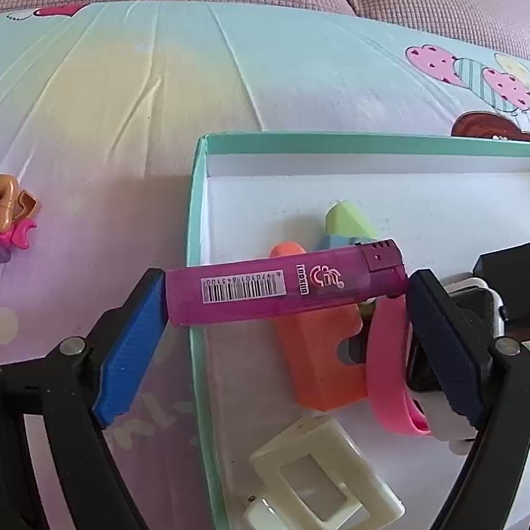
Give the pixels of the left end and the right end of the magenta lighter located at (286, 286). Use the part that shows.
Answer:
(166, 301) and (404, 263)
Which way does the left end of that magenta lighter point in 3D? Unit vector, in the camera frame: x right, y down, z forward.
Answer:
[-0.99, 0.14, -0.07]
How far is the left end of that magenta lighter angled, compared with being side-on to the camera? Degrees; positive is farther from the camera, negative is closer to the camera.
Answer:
-8
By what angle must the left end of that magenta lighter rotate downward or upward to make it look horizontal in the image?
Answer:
turn it 9 deg up
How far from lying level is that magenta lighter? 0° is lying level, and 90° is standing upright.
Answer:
6 deg
